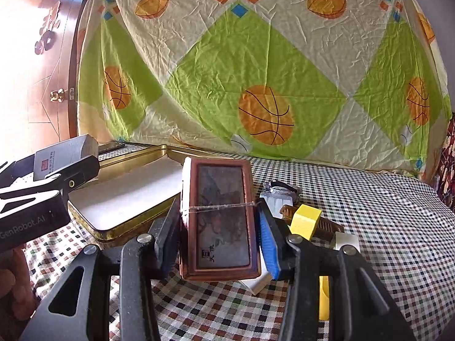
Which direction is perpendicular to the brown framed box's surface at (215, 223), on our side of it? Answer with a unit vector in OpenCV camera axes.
[0.09, -0.39, -0.92]
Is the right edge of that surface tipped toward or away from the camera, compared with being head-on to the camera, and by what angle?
2 degrees away from the camera
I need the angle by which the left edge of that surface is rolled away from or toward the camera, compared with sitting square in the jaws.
3 degrees toward the camera
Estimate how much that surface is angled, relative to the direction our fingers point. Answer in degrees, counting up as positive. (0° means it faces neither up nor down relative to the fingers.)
43
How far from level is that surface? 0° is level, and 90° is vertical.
45 degrees
